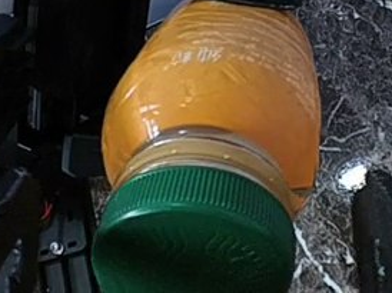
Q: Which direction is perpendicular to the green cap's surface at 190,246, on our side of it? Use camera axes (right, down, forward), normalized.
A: [-0.10, 0.56, -0.82]
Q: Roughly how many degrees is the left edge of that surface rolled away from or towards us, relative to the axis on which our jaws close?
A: 5° away from us
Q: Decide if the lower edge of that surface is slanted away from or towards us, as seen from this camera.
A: Away from us
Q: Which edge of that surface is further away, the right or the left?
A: The left edge
